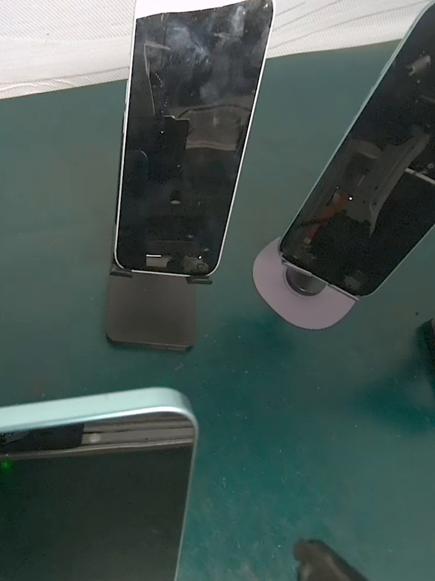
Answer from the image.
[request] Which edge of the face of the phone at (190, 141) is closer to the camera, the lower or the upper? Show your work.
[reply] Normal (right, down, forward): [0.17, 0.45, -0.88]
Result: the upper edge
